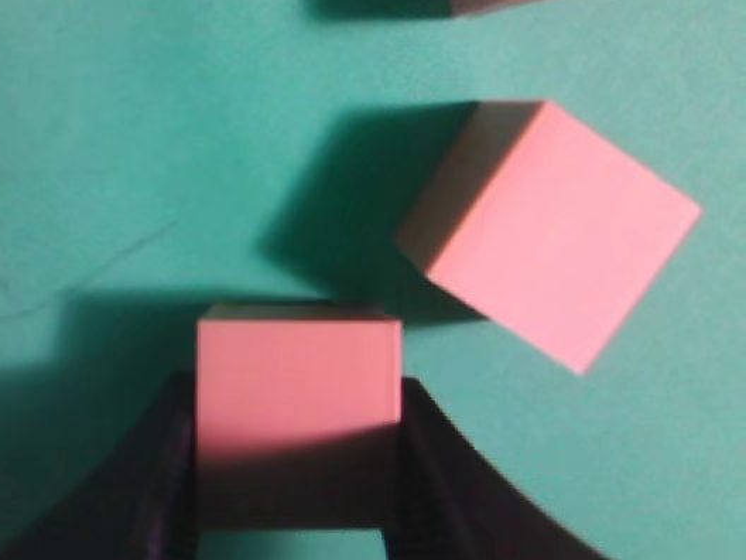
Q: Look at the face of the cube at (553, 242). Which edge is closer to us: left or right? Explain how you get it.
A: Normal (right, down, forward): [0.15, 0.26, -0.96]
Result: Left
